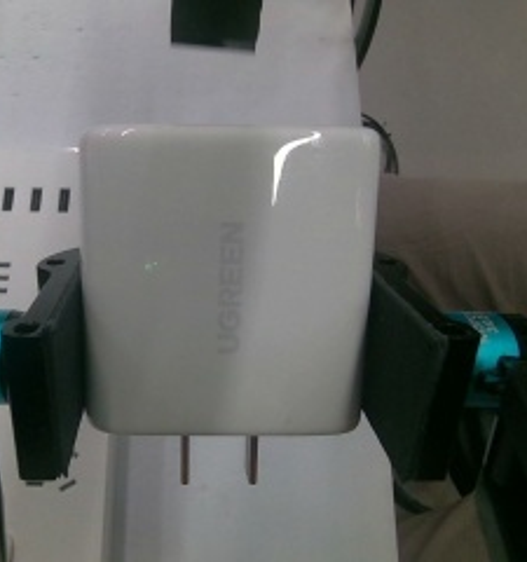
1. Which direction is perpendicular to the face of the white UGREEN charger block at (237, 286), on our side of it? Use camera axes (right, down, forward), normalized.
x=0.17, y=0.18, z=-0.97
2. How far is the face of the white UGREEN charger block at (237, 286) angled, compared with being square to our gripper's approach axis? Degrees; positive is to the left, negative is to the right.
0
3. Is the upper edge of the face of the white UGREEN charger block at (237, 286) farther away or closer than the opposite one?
closer
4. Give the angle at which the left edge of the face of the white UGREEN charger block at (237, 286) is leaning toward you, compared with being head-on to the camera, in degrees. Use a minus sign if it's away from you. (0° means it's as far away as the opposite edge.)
7
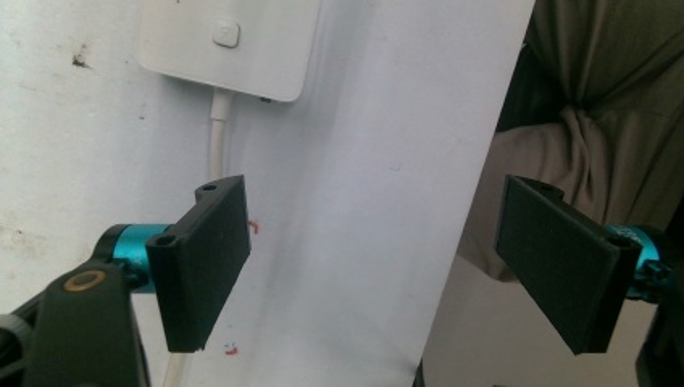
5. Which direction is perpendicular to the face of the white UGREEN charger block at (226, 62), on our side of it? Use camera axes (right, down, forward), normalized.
x=0.13, y=0.22, z=-0.97
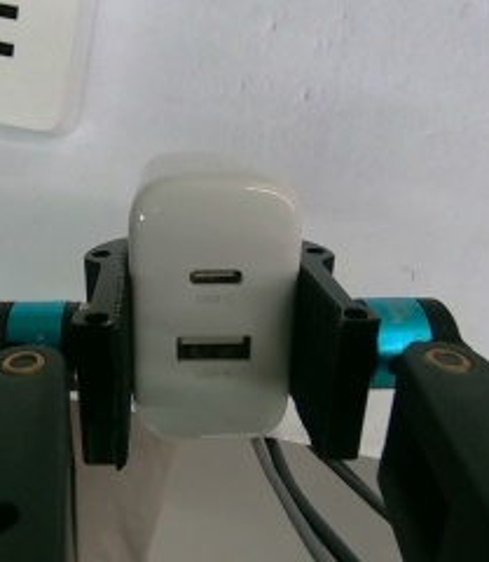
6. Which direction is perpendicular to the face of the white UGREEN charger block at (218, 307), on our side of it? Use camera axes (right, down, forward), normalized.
x=0.17, y=0.28, z=-0.94
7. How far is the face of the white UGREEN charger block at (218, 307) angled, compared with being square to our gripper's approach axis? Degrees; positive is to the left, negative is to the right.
0
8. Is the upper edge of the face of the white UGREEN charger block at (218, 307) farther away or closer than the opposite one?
closer
